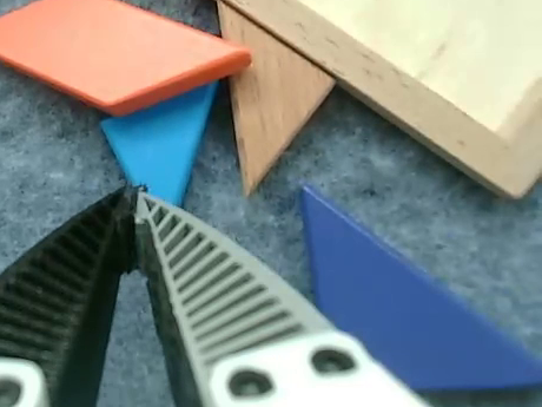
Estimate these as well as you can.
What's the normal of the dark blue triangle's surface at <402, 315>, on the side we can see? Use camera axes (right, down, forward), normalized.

(0.01, 0.02, -1.00)

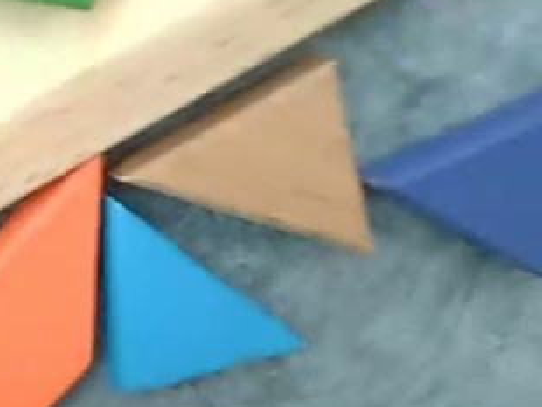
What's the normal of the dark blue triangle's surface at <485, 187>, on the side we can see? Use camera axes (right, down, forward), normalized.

(0.53, 0.25, -0.81)

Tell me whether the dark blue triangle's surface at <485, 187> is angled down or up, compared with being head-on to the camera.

down

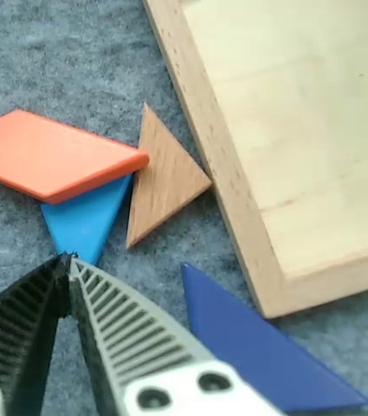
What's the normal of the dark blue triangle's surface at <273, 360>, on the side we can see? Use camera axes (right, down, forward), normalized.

(0.11, -0.24, -0.96)

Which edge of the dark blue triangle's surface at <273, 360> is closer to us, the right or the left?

the left edge

